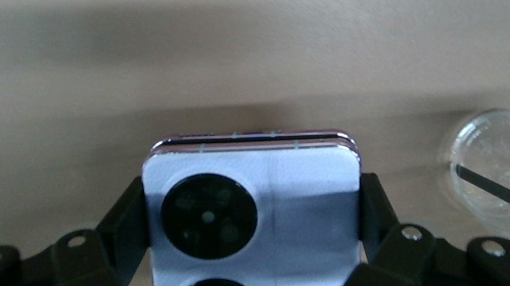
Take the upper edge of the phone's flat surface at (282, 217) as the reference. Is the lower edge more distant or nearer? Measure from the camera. More distant.
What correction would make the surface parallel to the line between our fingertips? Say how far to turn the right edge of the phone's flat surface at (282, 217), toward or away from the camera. Turn it 5 degrees toward the camera.
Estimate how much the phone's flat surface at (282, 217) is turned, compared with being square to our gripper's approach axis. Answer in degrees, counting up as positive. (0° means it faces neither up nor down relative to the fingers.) -1
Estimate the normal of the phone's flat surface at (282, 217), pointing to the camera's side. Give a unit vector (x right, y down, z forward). x=0.04, y=0.37, z=-0.93
